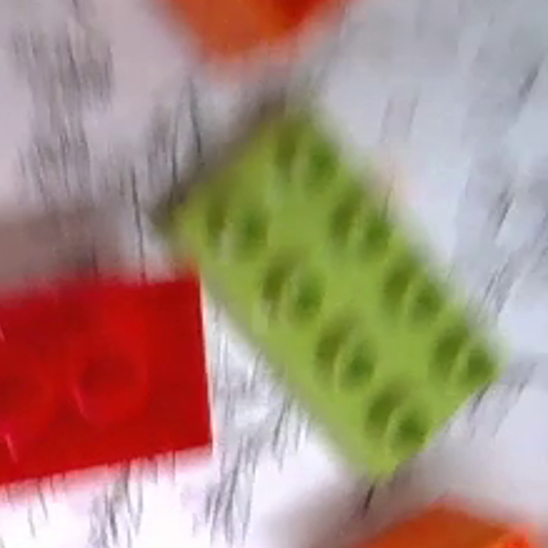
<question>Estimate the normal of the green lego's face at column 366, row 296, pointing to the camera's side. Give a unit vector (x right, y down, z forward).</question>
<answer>x=0.50, y=0.07, z=-0.86</answer>
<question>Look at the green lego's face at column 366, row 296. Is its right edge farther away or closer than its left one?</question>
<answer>Farther away</answer>
